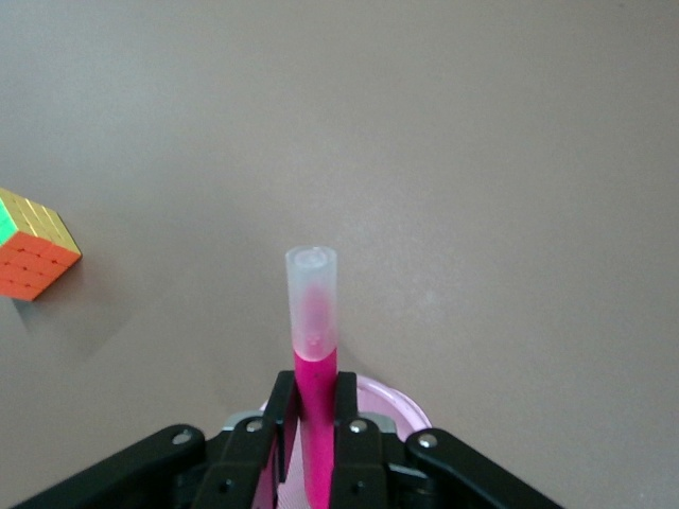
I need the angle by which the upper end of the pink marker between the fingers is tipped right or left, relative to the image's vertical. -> left by 1 degree
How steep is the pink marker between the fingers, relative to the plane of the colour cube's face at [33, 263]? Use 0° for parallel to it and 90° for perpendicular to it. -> 30 degrees
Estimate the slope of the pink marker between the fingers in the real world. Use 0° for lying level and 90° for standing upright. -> 36 degrees
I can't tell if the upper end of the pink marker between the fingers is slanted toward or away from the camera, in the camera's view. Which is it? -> toward the camera
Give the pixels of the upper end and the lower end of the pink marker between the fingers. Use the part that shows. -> [312, 246] and [319, 508]
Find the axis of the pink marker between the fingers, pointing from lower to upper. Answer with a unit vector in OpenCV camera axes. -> x=0.00, y=-0.95, z=-0.32
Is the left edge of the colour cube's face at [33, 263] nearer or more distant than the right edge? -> nearer
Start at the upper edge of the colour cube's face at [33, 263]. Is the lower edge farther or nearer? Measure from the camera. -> farther
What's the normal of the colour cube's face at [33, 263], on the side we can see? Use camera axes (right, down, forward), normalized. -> x=0.63, y=0.66, z=-0.40
